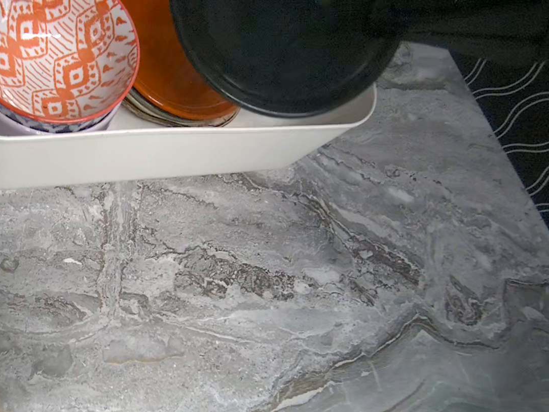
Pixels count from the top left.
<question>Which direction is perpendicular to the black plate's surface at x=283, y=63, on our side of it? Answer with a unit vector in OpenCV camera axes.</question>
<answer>[0.54, -0.15, -0.83]</answer>
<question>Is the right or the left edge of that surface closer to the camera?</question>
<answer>left</answer>
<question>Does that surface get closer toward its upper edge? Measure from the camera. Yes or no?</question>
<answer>no</answer>
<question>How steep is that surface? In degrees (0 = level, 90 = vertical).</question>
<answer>20°</answer>
